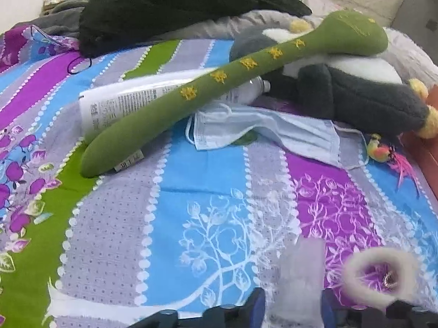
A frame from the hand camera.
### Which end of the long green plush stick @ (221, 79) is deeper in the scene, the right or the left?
Right

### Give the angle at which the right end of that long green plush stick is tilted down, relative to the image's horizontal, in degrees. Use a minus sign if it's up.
-27

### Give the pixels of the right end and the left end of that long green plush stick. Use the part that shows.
(381, 22) and (81, 174)

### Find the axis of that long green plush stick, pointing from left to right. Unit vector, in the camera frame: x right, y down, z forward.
[0.79, -0.55, 0.27]

